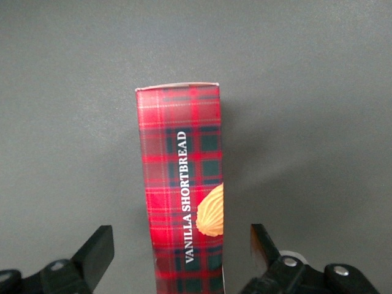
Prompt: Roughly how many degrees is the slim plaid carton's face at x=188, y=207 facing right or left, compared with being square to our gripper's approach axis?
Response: 2° right

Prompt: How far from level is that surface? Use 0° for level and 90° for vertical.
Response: 3°

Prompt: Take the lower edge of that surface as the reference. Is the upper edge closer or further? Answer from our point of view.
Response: Closer

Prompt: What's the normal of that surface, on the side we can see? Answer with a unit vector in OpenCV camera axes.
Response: [0.04, 0.09, -1.00]

